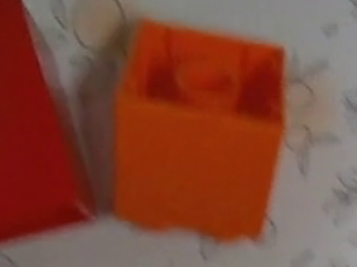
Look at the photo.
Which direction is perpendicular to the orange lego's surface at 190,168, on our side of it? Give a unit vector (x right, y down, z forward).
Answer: x=-0.07, y=0.54, z=-0.84
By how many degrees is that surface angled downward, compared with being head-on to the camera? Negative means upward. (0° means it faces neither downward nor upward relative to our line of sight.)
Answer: 35
